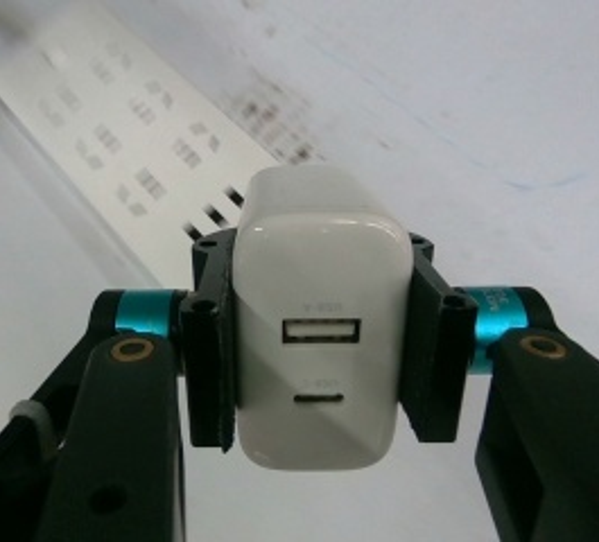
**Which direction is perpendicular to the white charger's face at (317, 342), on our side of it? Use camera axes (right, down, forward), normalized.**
[0.08, 0.29, -0.95]

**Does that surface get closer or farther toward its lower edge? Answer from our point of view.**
Farther

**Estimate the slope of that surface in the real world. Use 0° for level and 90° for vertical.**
37°

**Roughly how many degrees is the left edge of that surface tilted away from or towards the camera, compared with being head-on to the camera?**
7° towards the camera

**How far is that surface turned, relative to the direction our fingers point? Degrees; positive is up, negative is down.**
0

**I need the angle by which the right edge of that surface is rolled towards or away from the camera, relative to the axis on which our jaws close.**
0°

